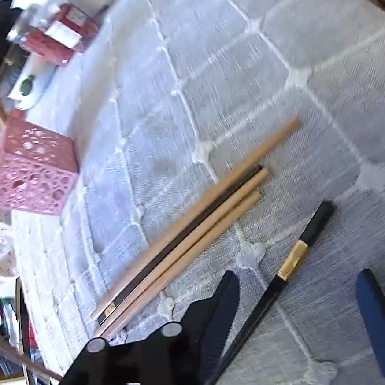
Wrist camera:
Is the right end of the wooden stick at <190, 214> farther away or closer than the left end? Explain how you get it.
Ends: right <300, 120>; left <92, 316>
Axis, left to right (right, down, forward): (0.66, -0.62, -0.42)
Result: Closer.
